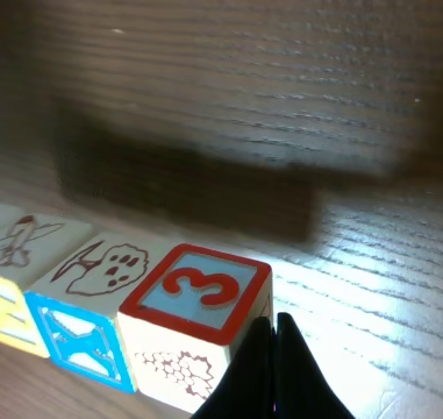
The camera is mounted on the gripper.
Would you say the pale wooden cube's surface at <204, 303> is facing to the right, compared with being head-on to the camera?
no
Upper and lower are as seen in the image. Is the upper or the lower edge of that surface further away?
upper
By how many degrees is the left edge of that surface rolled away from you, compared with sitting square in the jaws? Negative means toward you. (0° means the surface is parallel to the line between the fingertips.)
3
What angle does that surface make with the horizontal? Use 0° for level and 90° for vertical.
76°
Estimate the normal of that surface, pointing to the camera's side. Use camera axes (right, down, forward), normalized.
(-0.10, -0.84, -0.53)
